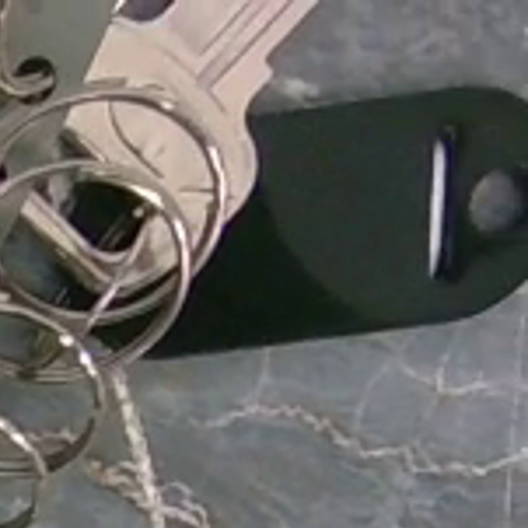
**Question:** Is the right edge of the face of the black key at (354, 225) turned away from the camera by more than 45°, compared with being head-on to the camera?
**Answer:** nope

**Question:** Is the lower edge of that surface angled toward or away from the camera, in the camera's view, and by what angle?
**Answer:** toward the camera by 4°

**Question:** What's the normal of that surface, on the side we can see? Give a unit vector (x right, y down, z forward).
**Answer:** x=0.53, y=-0.05, z=-0.85

